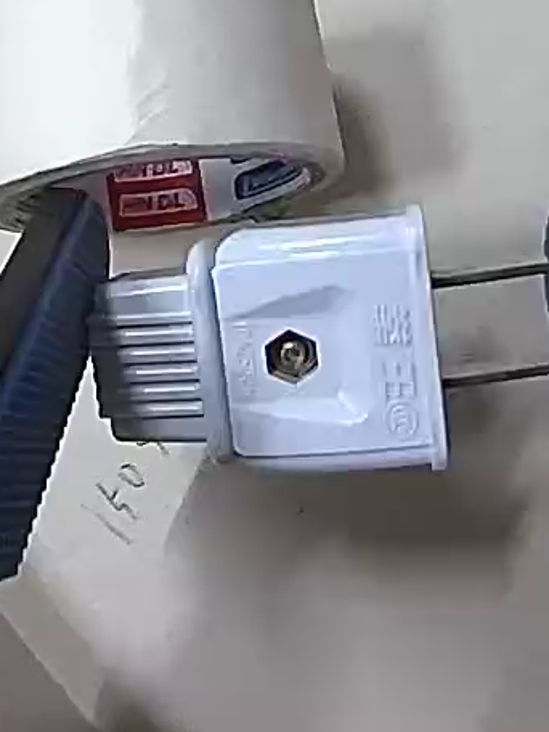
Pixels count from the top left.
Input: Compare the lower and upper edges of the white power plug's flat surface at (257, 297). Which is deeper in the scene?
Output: lower
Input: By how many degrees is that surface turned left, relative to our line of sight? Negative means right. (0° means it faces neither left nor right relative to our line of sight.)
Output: 11
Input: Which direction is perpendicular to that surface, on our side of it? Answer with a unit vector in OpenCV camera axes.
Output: (-0.16, 0.25, -0.95)
